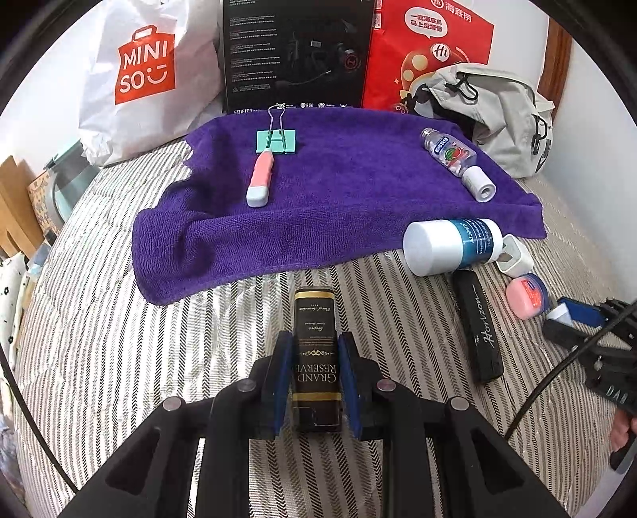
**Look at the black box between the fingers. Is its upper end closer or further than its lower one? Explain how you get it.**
Ends: upper x=314, y=287; lower x=317, y=433
Axis, lower to upper (right, down, forward): [-0.03, -0.79, 0.61]
Result: Further

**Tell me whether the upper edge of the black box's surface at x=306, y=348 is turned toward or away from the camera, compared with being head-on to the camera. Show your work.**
Normal (right, down, forward): [0.00, -0.63, -0.78]
Result: Away from the camera

